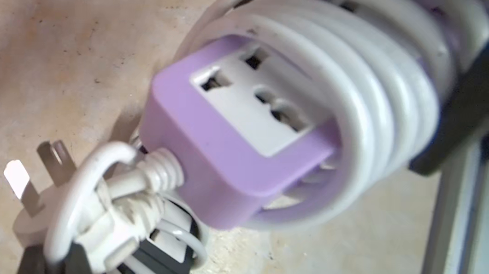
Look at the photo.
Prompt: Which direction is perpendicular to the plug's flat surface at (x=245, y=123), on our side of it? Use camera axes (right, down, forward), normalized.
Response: [0.30, -0.48, -0.82]

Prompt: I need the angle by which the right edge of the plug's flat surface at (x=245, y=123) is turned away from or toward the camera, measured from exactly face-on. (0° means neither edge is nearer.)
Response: Away from the camera by 20 degrees

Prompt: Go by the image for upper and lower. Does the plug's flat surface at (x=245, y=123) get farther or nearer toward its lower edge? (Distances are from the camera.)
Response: Nearer

